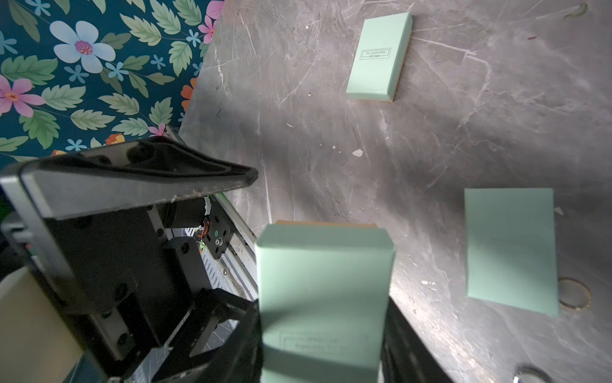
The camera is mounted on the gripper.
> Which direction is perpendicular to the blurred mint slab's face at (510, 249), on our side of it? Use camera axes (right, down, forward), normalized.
(-0.60, -0.09, -0.80)
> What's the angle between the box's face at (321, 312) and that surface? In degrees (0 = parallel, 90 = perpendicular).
38 deg
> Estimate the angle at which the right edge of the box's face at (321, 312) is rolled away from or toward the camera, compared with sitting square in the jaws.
Toward by 1 deg
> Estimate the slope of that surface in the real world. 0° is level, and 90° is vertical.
38 deg
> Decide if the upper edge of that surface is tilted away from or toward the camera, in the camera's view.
Toward
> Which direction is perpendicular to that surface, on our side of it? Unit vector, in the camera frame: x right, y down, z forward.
(-0.06, 0.24, -0.97)
